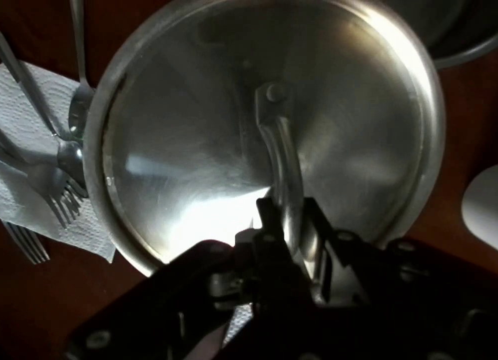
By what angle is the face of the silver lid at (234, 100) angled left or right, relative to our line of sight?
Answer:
Right by 4 degrees
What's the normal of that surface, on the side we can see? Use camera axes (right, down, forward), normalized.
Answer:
[0.11, 0.24, -0.97]
